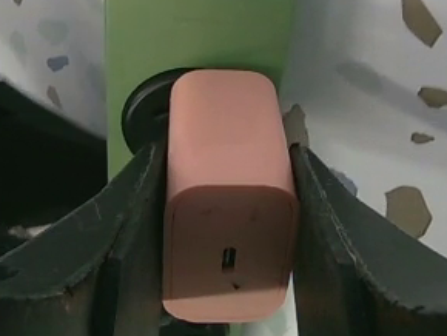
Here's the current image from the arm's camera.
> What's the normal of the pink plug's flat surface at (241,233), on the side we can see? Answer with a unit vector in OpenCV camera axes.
[0.00, 0.62, -0.79]
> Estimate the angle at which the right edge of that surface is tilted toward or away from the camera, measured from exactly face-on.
2° away from the camera.
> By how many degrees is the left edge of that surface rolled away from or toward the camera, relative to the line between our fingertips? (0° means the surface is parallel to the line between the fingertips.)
1° toward the camera.
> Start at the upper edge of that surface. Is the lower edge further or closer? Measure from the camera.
Further.
